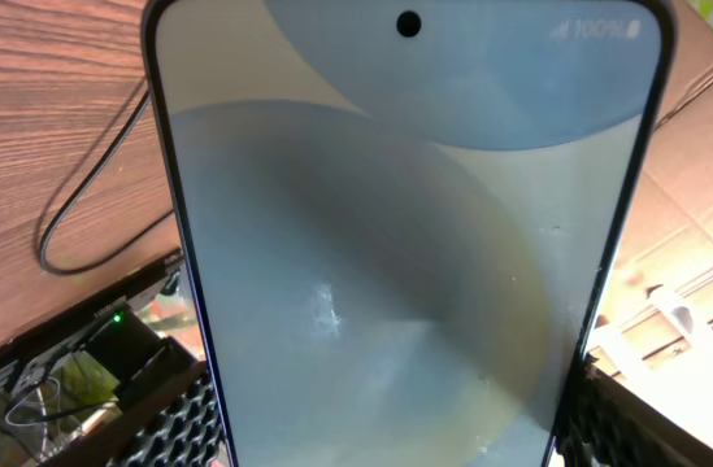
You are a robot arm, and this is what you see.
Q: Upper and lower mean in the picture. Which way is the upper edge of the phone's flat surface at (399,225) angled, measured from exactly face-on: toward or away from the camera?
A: Toward.
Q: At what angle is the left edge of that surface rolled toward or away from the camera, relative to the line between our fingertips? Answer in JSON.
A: {"direction": "away", "degrees": 2}
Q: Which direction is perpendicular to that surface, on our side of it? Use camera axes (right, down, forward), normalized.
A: x=-0.08, y=0.42, z=-0.90
